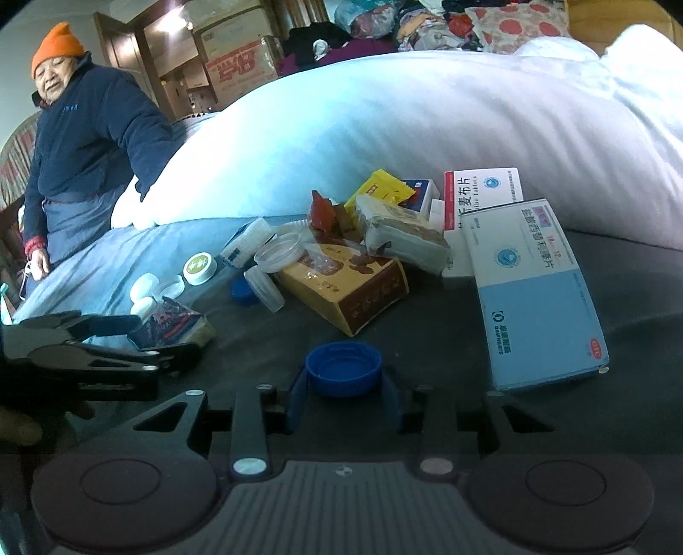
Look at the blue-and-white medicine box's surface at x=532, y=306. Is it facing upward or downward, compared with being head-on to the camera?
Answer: Upward
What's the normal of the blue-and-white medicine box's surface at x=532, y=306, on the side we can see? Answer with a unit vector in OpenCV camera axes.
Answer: (-0.42, -0.54, -0.73)
